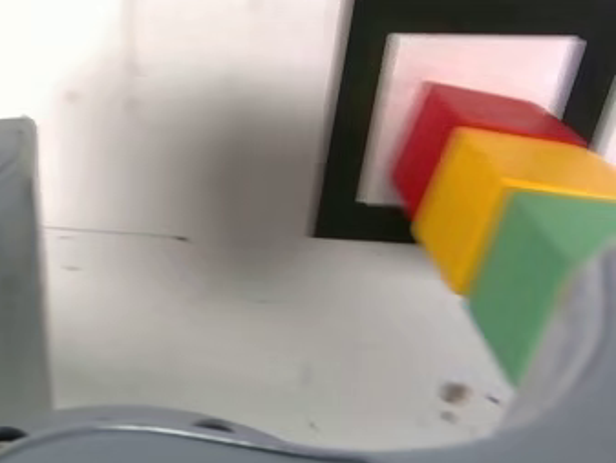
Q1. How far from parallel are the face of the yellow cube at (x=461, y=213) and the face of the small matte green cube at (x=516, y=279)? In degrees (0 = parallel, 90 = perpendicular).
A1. 5 degrees

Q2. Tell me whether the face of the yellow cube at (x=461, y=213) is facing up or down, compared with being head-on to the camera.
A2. up

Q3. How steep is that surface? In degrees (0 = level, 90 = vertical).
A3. 89 degrees

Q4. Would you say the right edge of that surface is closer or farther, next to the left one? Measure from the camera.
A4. closer

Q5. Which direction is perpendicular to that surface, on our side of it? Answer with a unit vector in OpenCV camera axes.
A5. (-0.95, -0.14, -0.27)

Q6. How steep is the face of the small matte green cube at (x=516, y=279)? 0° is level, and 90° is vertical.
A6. 84 degrees

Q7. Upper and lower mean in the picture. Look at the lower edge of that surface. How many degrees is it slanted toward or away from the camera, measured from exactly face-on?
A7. toward the camera by 7 degrees

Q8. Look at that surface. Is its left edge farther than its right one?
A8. yes

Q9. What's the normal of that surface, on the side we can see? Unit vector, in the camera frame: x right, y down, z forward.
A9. (-0.94, -0.08, -0.33)

